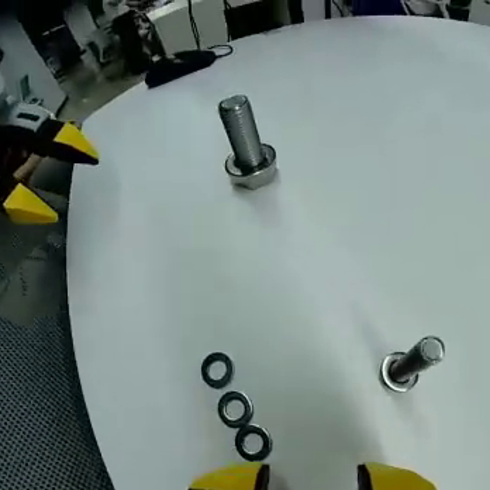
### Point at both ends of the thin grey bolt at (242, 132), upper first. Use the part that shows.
(231, 96) and (253, 170)

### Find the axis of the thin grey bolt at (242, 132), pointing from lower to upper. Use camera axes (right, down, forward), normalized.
x=-0.26, y=-0.56, z=-0.78

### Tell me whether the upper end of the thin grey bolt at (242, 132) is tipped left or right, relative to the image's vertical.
left

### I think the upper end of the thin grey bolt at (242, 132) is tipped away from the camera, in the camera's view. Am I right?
nope

